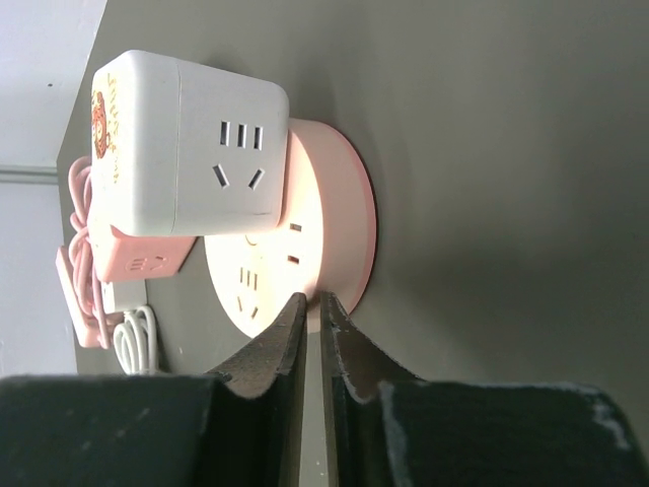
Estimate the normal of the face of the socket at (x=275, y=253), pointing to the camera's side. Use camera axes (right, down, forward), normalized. [-0.76, 0.03, -0.65]
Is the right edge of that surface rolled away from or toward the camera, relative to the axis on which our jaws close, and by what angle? Toward by 50°
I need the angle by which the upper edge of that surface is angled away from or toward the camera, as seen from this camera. Toward by 5°
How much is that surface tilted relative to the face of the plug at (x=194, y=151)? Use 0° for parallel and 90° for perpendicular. 87°
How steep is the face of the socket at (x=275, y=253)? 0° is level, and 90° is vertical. 1°
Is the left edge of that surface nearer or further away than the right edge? Further away
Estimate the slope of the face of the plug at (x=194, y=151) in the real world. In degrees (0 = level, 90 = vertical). 86°
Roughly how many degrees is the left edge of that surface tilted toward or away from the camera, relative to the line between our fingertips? Toward by 36°
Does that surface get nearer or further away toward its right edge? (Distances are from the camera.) Further away
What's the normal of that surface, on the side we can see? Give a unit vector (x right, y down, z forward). [0.60, 0.21, -0.77]
